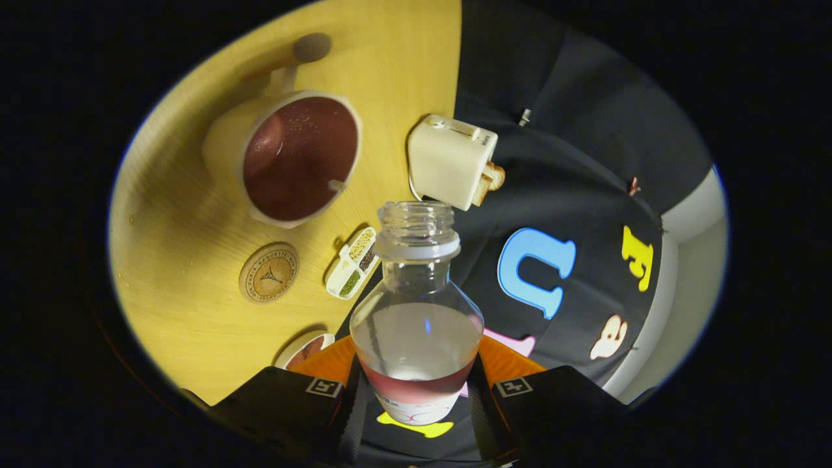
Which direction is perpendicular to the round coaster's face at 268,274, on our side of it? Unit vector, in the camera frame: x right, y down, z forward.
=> x=0.92, y=0.27, z=-0.27
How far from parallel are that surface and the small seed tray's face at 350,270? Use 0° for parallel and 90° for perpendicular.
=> 6 degrees
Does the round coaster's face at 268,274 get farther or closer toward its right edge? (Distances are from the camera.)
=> farther
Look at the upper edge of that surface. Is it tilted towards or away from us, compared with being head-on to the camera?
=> towards us
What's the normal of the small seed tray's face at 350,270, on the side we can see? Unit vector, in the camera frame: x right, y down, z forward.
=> x=0.89, y=0.27, z=-0.37
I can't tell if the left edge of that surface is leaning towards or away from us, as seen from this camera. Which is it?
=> towards us
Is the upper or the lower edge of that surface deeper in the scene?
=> the lower edge
